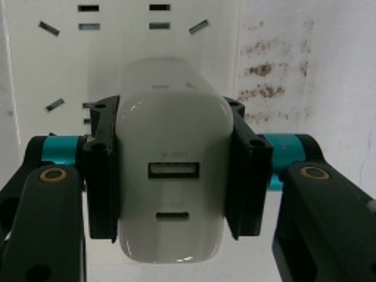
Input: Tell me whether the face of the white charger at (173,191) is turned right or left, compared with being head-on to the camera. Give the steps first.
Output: Normal (right, down, forward): (0.18, 0.40, -0.90)
Result: right
